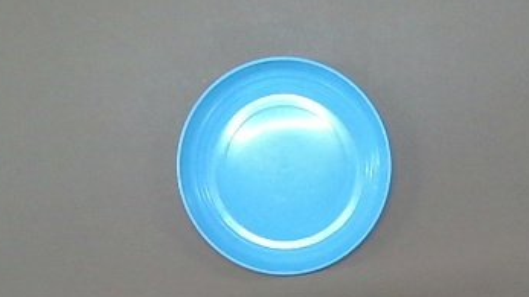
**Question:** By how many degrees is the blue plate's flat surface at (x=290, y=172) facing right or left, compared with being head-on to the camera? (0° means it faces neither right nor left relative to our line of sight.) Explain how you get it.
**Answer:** Normal (right, down, forward): [-0.07, -0.04, -1.00]
Result: 2 degrees left

